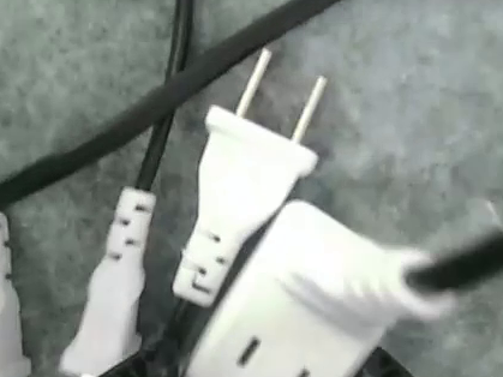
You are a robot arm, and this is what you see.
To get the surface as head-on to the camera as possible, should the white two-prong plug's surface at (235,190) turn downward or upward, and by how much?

0 deg.

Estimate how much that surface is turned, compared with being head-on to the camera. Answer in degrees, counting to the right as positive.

-3

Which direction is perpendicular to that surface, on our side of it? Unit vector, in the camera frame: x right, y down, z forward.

(-0.02, 0.00, -1.00)

